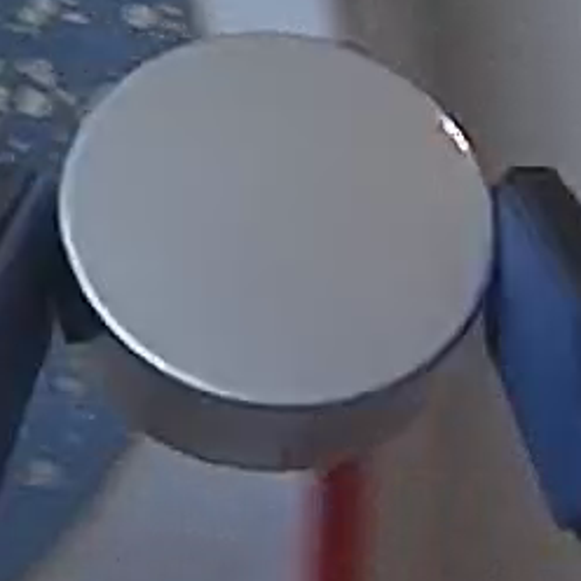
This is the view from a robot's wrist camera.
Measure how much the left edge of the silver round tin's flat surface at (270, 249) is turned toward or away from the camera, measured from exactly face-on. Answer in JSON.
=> {"direction": "toward", "degrees": 3}
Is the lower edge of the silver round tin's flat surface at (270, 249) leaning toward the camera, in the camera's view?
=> yes
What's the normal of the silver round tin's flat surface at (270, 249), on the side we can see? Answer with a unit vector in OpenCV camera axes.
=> x=0.06, y=-0.38, z=-0.92
